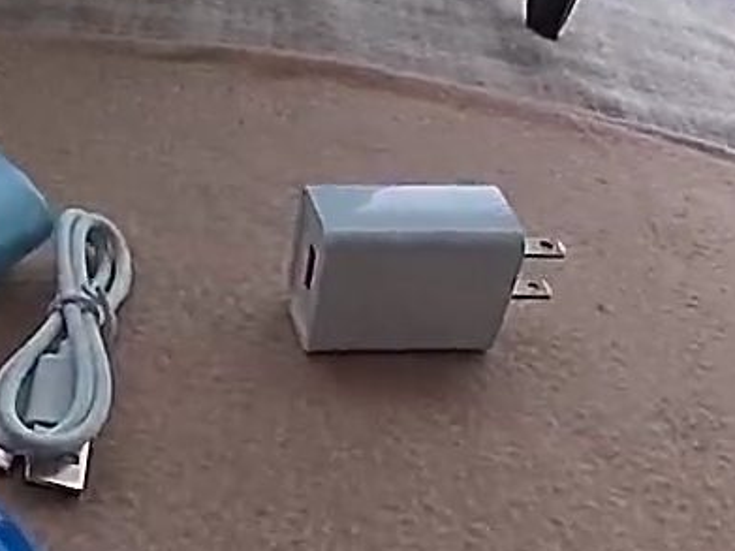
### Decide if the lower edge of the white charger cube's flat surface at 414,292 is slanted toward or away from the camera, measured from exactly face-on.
Away.

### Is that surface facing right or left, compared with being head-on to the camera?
Right.

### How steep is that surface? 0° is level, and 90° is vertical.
87°.

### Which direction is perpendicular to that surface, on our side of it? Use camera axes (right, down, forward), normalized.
x=0.25, y=0.60, z=-0.76

